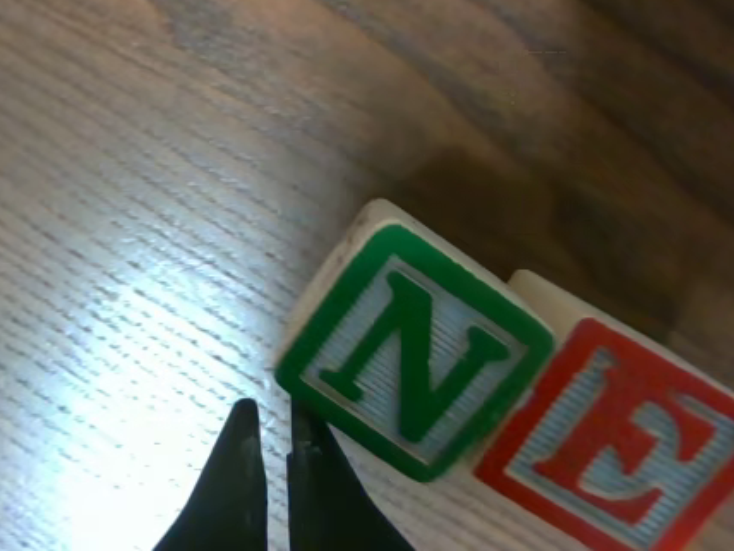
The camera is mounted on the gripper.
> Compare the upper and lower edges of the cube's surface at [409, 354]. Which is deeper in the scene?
The lower edge
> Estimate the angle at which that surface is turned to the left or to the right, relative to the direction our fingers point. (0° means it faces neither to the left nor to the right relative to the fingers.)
8° to the left
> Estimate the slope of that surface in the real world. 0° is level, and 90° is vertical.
1°
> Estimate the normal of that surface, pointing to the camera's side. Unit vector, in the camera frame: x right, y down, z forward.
x=0.05, y=0.22, z=-0.97
